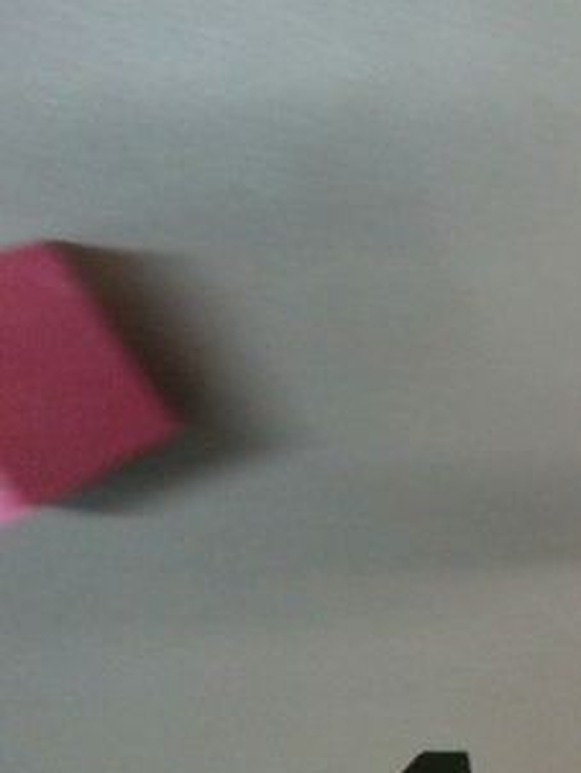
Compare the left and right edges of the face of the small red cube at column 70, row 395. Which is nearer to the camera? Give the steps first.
Normal (right, down, forward): (0.74, -0.37, -0.56)
Result: left
